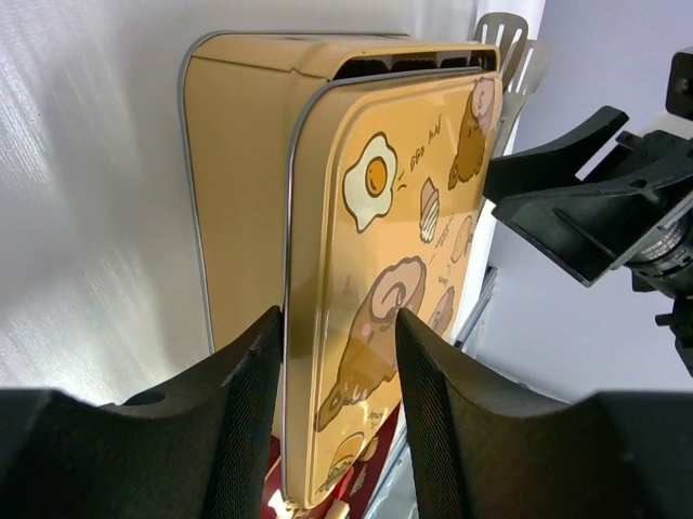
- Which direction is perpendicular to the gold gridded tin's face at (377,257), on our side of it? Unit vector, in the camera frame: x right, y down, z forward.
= (0.83, 0.30, -0.47)
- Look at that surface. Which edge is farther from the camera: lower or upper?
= The lower edge.
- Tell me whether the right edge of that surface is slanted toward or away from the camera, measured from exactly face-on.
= Away from the camera.
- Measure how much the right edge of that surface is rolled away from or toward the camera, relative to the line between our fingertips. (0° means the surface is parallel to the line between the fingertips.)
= Away from the camera by 56°.
